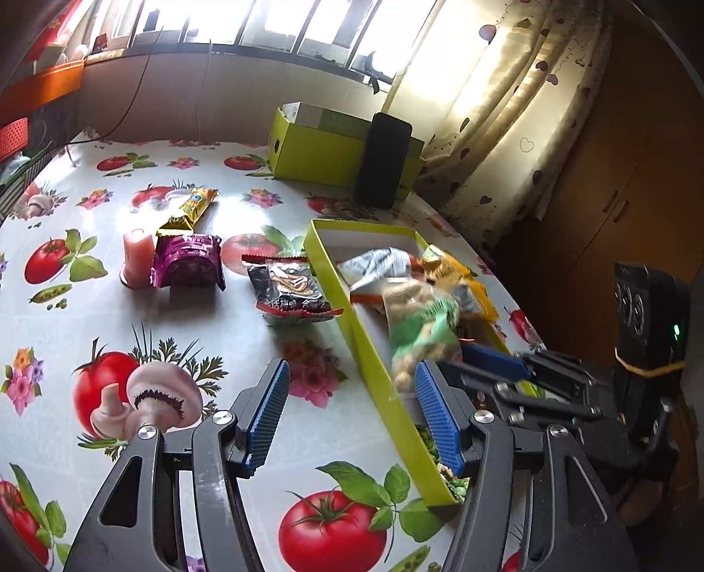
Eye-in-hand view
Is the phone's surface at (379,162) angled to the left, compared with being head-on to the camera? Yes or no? No.
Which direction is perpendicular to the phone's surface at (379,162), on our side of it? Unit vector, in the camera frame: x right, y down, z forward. x=0.37, y=0.45, z=-0.81
